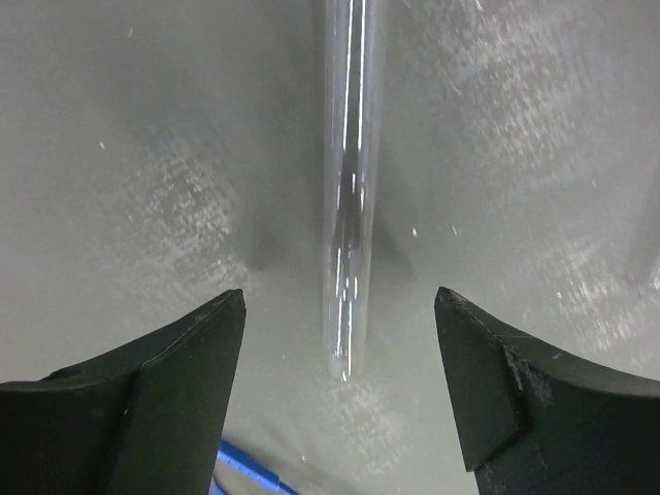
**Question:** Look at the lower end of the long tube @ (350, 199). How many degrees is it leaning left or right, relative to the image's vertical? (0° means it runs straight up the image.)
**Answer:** left by 3 degrees

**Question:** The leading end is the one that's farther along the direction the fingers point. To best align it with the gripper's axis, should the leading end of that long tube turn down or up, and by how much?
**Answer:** turn it down by 67 degrees

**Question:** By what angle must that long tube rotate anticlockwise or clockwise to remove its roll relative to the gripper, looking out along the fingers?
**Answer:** turn it anticlockwise by 3 degrees

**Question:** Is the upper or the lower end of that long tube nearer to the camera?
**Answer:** upper

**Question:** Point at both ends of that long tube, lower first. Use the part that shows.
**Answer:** (341, 380) and (359, 0)

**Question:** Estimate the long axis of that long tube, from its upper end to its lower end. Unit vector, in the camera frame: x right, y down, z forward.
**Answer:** (-0.02, 0.89, 0.45)

